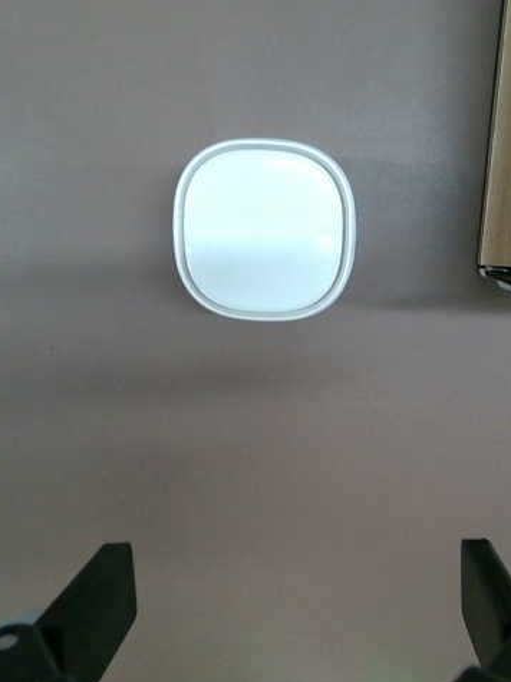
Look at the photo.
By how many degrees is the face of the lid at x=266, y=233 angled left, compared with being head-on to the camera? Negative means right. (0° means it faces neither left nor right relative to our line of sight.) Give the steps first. Normal (right, down, forward): x=-0.09, y=0.22, z=-0.97
Result: 4
